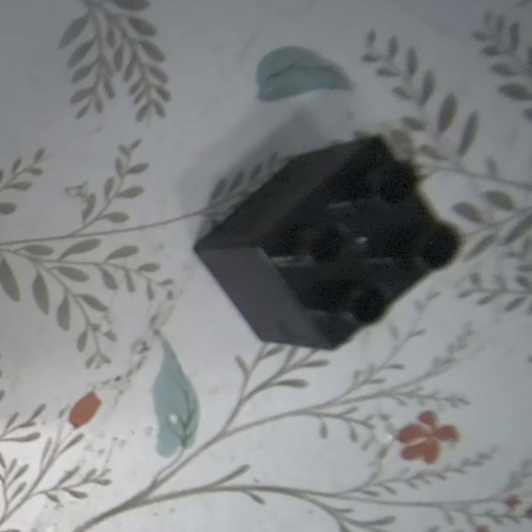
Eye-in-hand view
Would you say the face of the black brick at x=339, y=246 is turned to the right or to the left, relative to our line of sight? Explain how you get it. Normal (right, down, forward): [0.63, 0.03, -0.77]
Result: To the right
